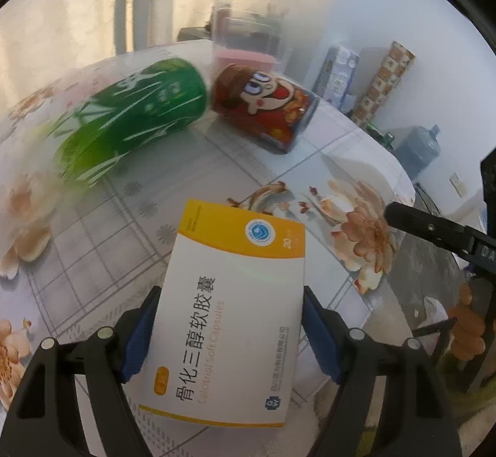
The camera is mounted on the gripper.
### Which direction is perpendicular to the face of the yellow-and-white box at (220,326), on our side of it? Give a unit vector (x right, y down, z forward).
(0.19, -0.55, -0.81)

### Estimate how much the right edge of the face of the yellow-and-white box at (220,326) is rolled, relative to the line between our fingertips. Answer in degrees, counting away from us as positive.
5

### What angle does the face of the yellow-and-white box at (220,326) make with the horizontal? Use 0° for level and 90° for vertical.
6°.

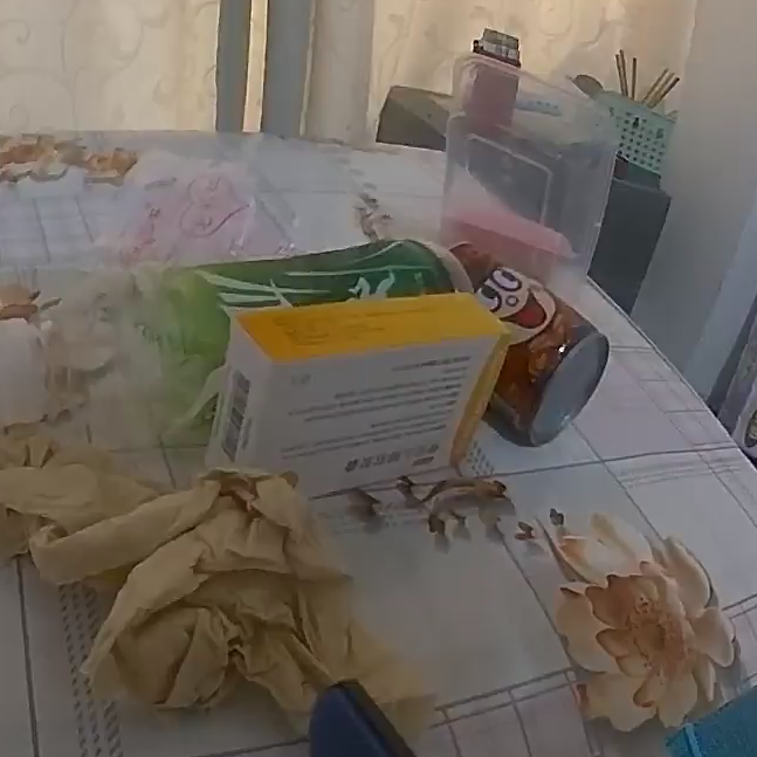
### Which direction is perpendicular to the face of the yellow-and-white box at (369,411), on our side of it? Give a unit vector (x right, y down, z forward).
(0.52, 0.58, -0.63)

